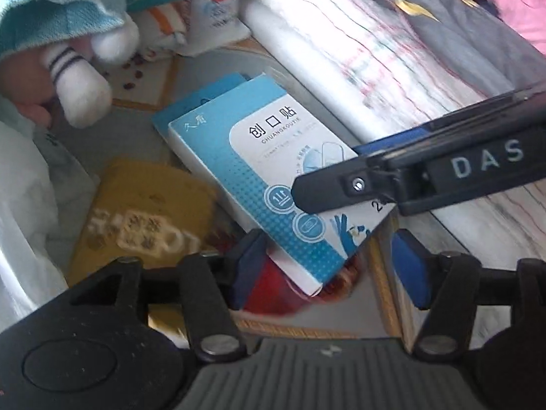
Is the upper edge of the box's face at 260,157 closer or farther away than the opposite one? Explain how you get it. Normal (right, down, forward): (0.15, -0.45, -0.88)
Result: farther away
